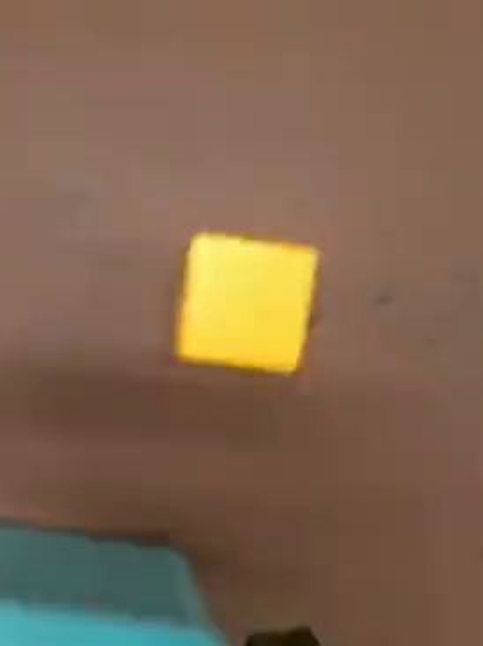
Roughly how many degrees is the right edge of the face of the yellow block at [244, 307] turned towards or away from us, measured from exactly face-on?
away by 6°
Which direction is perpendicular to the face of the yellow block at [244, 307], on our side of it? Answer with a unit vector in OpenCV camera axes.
(0.10, 0.02, -0.99)
